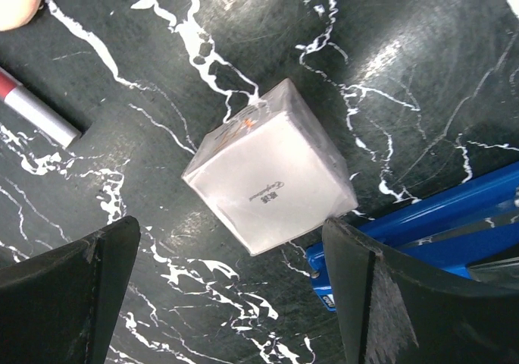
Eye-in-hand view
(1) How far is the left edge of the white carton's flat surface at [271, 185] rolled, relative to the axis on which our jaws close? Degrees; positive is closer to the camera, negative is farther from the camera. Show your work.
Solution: Normal (right, down, forward): x=-0.07, y=0.51, z=-0.86
Line between the fingertips: x=1.00, y=-0.01, z=0.05
Result: -7
